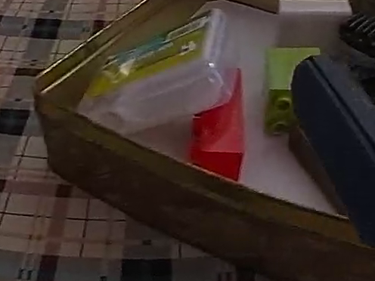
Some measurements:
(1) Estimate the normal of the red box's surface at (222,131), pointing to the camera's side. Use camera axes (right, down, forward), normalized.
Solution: (0.07, -0.68, -0.73)
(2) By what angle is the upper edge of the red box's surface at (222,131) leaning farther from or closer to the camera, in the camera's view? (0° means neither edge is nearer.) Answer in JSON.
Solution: {"direction": "farther", "degrees": 45}
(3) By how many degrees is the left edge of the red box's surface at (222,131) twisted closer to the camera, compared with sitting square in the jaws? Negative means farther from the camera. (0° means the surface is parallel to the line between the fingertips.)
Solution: -2
